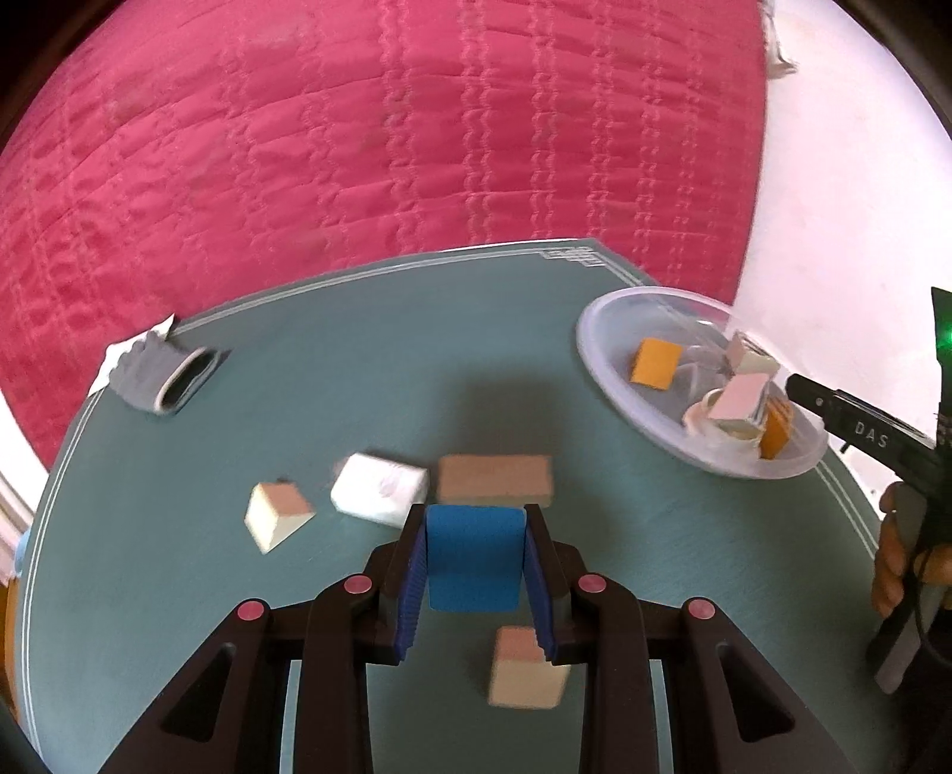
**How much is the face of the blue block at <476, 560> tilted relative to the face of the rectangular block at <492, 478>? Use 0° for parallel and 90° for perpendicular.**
51°.

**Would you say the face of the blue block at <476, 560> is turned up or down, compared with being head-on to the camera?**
Down.

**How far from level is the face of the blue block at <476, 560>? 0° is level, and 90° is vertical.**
54°.

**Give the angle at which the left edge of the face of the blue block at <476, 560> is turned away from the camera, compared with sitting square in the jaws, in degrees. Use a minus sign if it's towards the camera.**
1

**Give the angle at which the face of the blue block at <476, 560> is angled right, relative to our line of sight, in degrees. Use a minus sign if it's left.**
-1

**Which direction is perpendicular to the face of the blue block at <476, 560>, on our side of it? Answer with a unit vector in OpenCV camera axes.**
(-0.01, 0.09, -1.00)

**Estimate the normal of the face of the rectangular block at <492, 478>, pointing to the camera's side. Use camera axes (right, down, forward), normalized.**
(-0.01, -0.71, -0.70)

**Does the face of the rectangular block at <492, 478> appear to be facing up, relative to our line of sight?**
Yes.

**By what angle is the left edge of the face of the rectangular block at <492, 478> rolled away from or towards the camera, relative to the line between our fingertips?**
Away by 1°.

